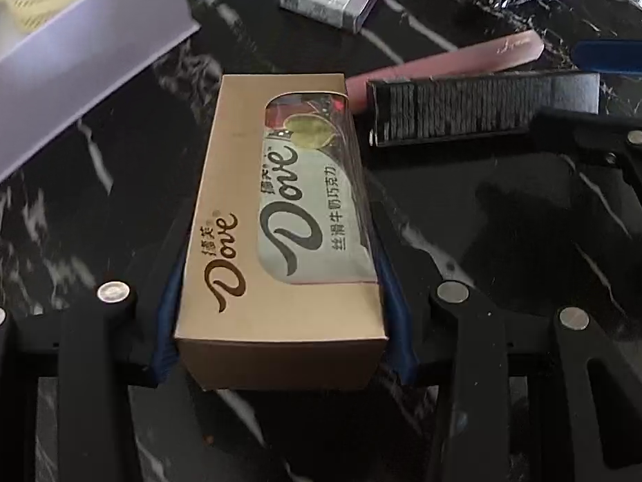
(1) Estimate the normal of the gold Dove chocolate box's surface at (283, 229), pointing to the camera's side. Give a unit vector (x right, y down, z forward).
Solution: [0.08, -0.52, -0.85]
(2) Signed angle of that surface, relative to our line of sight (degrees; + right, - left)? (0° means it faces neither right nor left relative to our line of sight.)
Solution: 1
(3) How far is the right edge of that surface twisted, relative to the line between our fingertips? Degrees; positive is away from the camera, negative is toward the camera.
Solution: 0
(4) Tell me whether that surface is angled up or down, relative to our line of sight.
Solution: up
